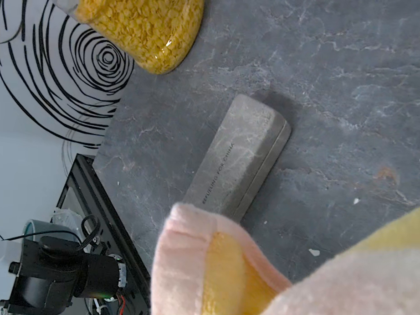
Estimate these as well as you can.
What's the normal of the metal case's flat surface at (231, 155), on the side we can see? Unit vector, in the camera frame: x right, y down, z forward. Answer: (-0.68, -0.34, -0.65)
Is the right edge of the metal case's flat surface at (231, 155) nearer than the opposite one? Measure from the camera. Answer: yes
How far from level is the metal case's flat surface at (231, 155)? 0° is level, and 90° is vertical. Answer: 0°
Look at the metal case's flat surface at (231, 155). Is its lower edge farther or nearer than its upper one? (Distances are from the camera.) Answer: nearer
